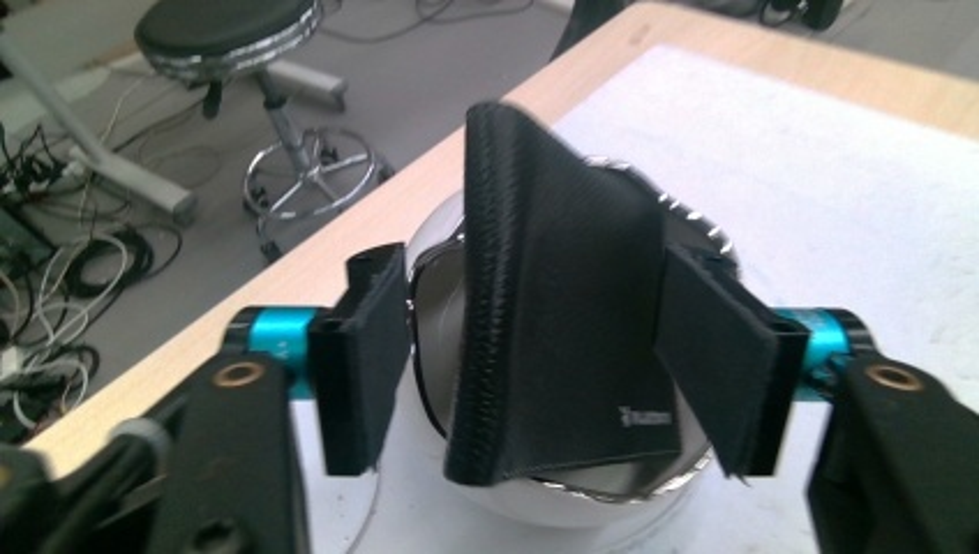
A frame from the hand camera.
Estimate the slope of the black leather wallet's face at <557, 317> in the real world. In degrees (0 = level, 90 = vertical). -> 56°.
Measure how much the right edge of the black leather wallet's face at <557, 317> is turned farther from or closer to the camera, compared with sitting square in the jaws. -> 44° farther.
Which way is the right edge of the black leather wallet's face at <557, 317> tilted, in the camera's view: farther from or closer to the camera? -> Farther.
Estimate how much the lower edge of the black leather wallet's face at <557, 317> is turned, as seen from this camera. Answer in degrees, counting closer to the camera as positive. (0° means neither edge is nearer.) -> 3
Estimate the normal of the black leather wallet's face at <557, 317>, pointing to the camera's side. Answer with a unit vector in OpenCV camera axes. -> [0.69, -0.08, -0.71]
